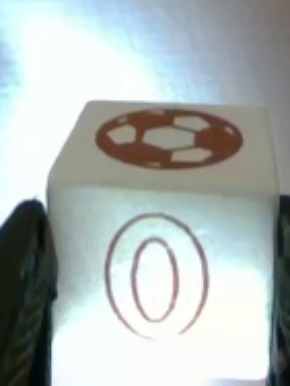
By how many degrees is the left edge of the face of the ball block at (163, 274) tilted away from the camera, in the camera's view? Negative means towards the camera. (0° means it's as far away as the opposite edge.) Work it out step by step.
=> Normal (right, down, forward): (-0.12, 0.39, -0.91)
Result: 6
